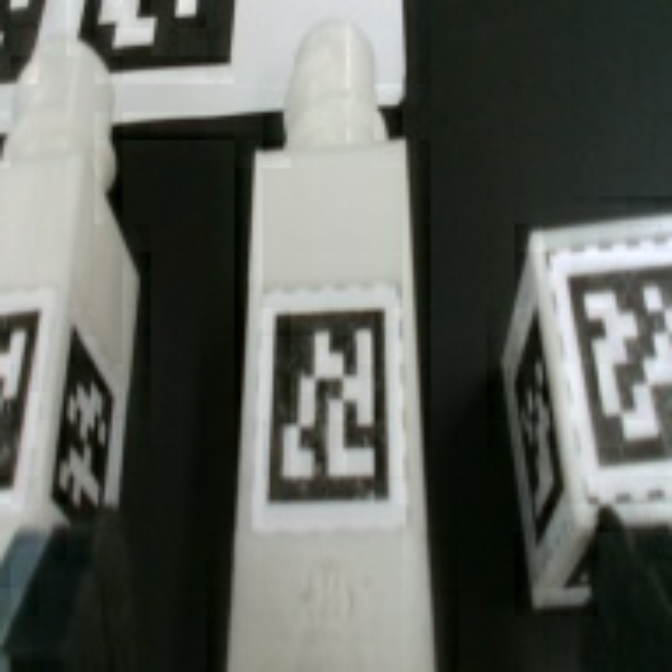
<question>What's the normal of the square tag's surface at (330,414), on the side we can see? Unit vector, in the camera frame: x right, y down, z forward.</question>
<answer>x=-0.07, y=-0.48, z=-0.88</answer>
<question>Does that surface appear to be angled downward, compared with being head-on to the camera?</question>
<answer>no</answer>
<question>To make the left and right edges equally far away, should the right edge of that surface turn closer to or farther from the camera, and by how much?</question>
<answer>turn it 5° farther from the camera</answer>
